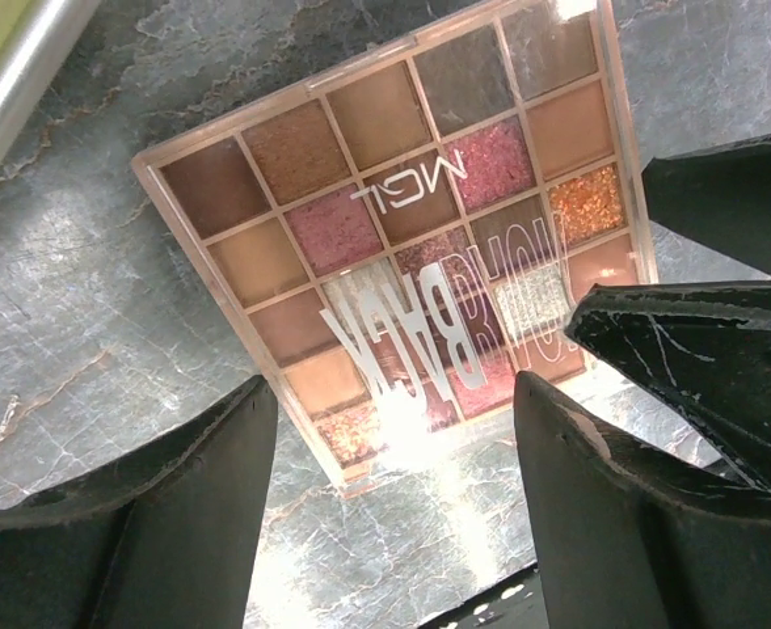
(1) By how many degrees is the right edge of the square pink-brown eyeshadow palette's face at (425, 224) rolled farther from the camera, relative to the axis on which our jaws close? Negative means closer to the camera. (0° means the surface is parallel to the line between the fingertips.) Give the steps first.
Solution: Normal (right, down, forward): (0.10, 0.41, -0.91)
Line between the fingertips: (1.00, -0.01, -0.03)
Result: 7
